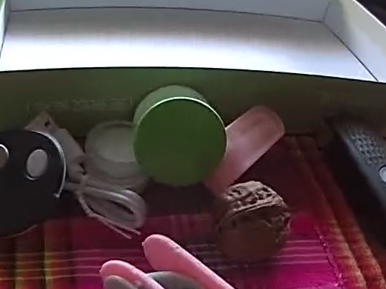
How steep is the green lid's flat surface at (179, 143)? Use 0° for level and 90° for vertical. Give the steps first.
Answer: Normal (right, down, forward): (0.13, 0.23, -0.96)
Up: (0.16, -0.76, -0.62)
Result: 64°
